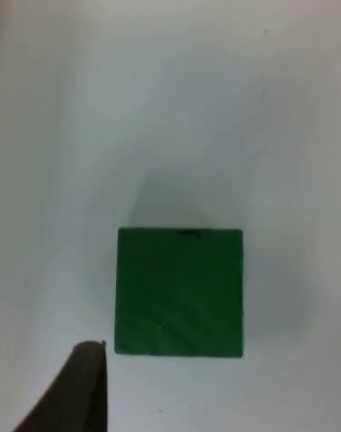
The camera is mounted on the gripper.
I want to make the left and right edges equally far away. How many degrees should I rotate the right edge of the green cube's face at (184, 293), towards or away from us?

Turn it 5° towards us

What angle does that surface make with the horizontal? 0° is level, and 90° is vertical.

3°

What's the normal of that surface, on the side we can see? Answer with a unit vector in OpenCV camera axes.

[0.06, -0.21, -0.98]

